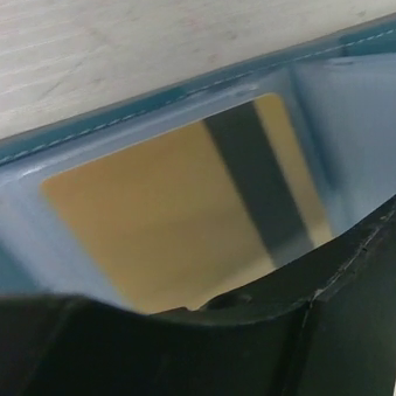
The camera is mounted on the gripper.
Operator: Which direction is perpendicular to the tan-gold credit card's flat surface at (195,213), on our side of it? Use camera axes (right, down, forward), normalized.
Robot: x=0.15, y=0.46, z=-0.88
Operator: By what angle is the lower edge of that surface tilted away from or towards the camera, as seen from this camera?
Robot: 29° away from the camera
